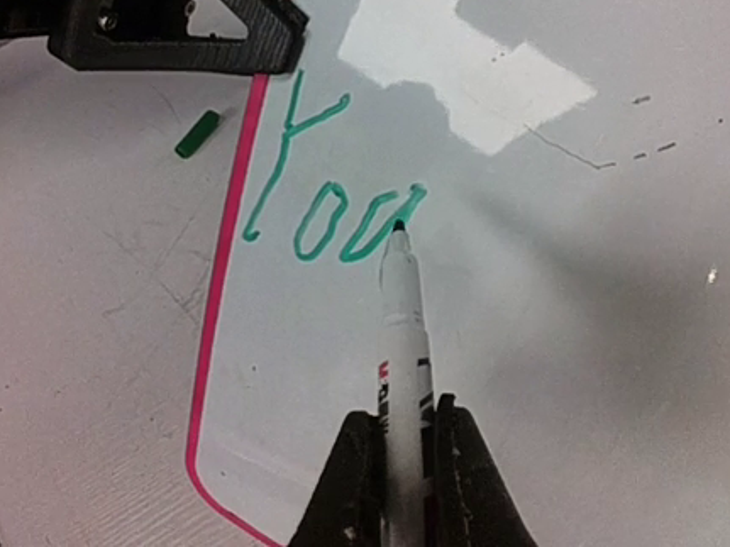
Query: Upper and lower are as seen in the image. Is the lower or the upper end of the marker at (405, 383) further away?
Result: The upper end
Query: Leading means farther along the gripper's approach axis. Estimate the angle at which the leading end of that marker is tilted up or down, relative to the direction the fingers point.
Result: Down by 4 degrees
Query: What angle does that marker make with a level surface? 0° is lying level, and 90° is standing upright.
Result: 28 degrees
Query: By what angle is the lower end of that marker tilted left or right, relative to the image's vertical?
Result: Right by 1 degree
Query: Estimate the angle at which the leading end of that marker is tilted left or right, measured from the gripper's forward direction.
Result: Left by 1 degree
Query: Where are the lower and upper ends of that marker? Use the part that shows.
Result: (409, 546) and (401, 220)
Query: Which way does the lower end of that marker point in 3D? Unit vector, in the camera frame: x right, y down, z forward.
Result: [-0.04, 0.57, -0.82]
